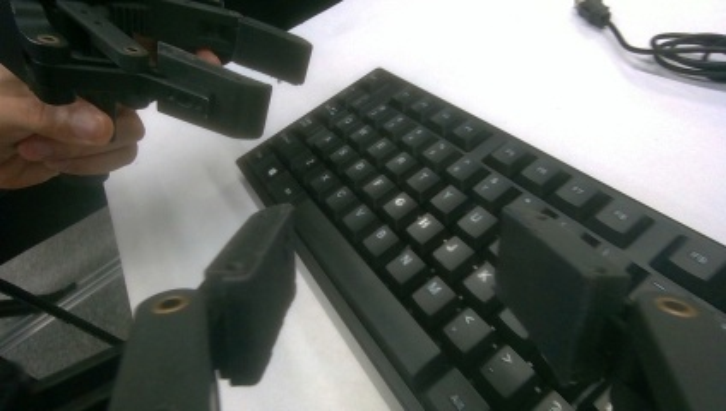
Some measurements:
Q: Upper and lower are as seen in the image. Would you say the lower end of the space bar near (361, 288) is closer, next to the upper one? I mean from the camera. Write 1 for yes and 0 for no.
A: 1
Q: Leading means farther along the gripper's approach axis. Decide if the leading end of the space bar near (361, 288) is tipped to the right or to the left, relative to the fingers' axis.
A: left
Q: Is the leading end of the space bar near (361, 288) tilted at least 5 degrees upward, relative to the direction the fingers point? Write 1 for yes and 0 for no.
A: 1
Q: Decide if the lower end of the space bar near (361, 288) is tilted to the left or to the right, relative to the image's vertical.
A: right
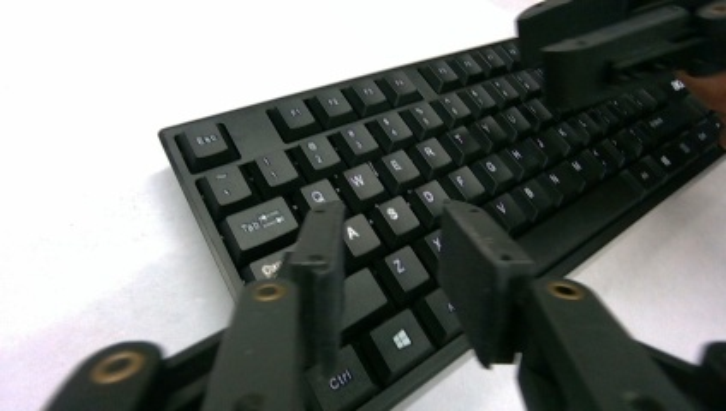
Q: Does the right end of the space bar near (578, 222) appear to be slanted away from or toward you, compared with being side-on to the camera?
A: away
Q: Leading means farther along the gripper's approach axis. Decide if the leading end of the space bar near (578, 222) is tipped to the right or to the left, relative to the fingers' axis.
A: right
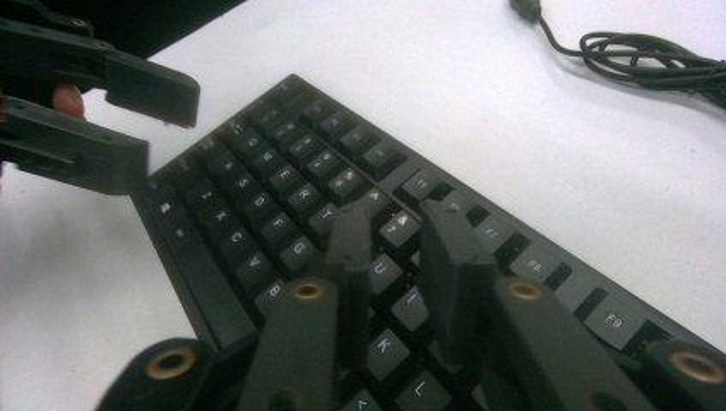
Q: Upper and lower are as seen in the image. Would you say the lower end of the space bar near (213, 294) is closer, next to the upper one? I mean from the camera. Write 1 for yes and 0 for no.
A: 1
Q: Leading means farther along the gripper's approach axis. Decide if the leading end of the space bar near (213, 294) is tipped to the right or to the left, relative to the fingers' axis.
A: left
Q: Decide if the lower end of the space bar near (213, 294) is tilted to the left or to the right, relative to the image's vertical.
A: right
